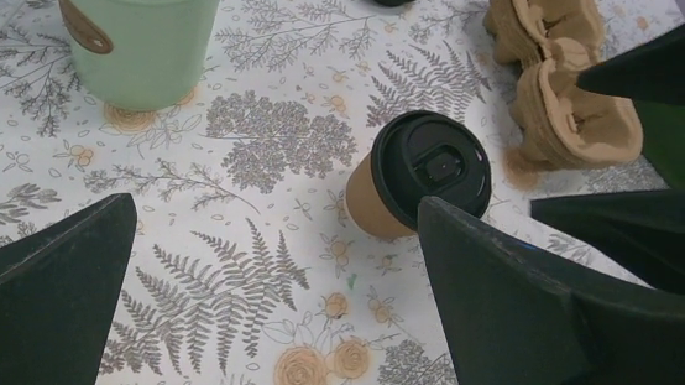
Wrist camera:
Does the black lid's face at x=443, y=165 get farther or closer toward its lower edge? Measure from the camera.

closer

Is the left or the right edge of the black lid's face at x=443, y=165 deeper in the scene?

right

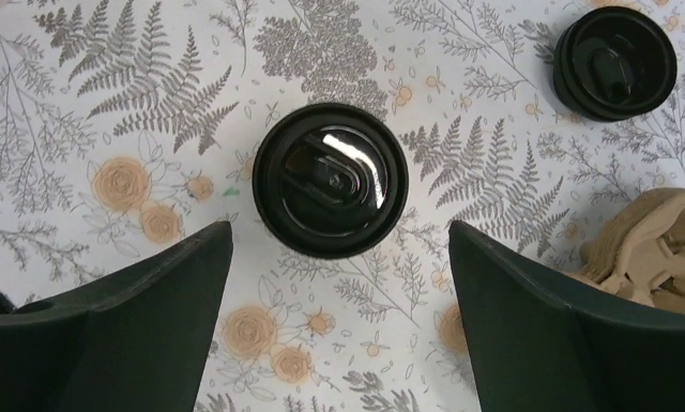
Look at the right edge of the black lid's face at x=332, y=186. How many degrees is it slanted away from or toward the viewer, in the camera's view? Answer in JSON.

{"direction": "away", "degrees": 10}

